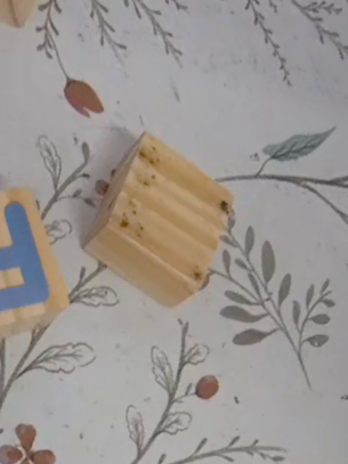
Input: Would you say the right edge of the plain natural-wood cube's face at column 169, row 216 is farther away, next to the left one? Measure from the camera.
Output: yes
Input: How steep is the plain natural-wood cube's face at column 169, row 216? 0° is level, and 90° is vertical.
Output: 1 degree
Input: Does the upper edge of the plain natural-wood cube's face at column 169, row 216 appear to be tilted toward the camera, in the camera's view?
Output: no
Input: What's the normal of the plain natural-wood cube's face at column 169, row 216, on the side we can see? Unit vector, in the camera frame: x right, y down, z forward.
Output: x=0.52, y=-0.40, z=-0.76
